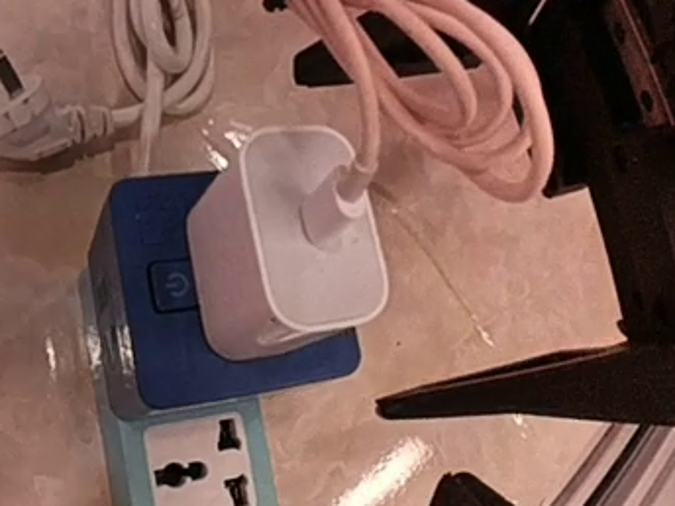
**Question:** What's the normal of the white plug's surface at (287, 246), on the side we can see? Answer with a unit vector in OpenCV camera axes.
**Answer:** [0.43, -0.26, -0.86]

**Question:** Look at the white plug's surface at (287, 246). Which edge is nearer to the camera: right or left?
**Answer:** left

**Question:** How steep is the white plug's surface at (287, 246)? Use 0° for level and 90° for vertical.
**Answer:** 3 degrees

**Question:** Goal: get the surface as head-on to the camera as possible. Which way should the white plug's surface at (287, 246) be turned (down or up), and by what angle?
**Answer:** turn it 17 degrees down

